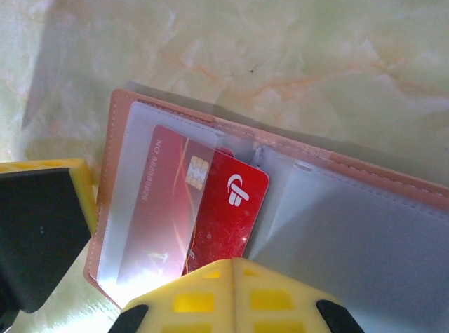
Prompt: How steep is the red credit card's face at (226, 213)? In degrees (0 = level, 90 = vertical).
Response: 3 degrees.

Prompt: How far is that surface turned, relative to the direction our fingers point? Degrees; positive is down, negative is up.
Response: -21

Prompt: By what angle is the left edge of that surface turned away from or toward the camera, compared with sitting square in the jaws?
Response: Away from the camera by 27 degrees.

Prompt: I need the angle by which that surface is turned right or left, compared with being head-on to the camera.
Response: Left by 29 degrees.

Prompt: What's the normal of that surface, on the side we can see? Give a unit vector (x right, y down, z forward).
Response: [-0.47, 0.07, -0.88]

